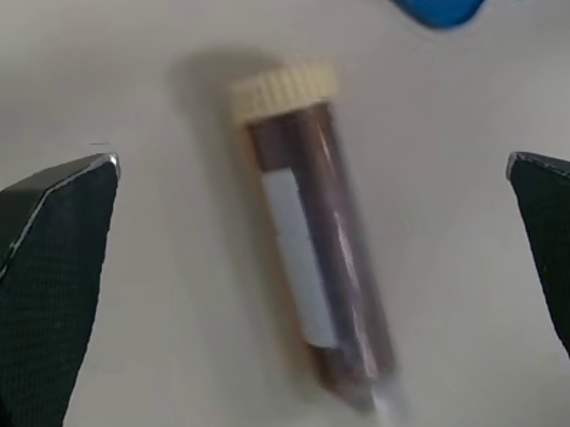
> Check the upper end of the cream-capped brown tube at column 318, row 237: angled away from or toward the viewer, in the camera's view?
toward
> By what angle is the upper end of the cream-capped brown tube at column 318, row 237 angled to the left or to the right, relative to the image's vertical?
16° left
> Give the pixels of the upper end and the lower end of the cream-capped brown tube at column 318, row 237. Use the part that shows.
column 271, row 71 and column 371, row 423
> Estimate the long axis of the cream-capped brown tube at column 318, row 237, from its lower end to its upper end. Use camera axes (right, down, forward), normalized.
(-0.27, -0.94, -0.18)
